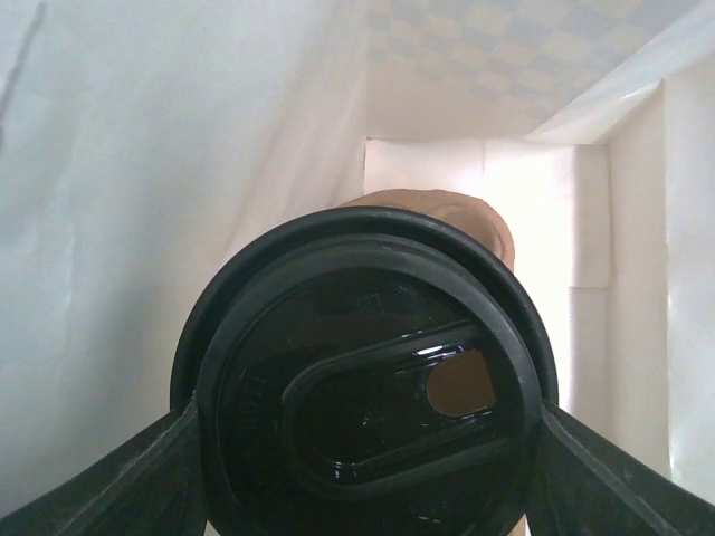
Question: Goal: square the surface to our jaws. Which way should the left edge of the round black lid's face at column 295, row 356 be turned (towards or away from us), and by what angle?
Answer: Turn it 3 degrees away from us

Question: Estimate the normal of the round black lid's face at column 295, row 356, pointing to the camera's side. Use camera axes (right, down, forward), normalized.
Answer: [0.05, 0.03, -1.00]

